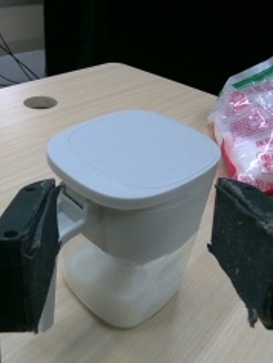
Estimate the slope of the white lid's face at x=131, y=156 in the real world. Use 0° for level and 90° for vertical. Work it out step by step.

Normal (right, down, forward): [0.13, -0.80, -0.59]
Up: [0.12, -0.81, -0.57]
Result: 2 deg

